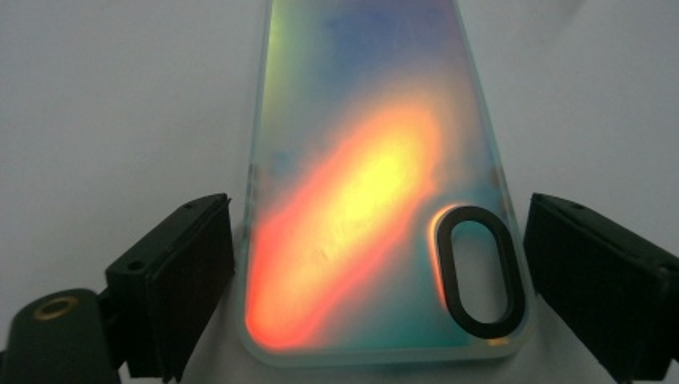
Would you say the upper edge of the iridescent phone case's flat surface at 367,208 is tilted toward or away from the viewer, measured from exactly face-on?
away
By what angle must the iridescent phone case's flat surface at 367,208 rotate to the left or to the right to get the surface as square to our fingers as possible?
turn it 1° left
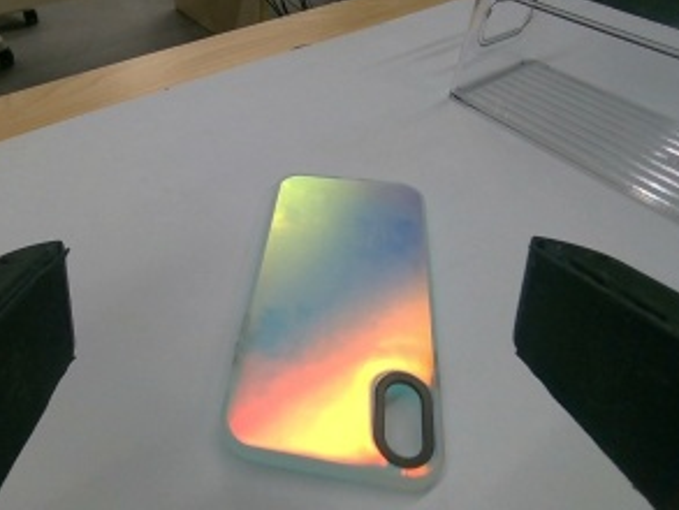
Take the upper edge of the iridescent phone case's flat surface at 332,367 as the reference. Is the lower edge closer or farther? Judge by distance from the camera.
closer
